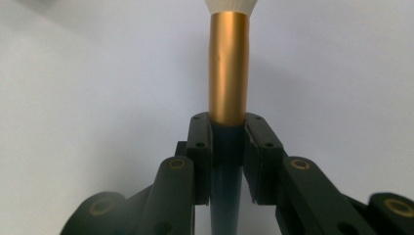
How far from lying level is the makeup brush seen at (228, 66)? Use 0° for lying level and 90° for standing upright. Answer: 23°
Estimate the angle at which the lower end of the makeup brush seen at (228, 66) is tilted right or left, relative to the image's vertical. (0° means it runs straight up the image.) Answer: left by 2°
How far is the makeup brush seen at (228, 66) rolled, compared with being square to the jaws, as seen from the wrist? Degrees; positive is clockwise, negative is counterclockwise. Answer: 0
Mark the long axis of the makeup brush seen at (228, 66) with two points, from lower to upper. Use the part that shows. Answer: (226, 125) and (230, 0)
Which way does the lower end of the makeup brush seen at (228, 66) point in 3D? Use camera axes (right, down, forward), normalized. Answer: [-0.01, 0.96, 0.26]
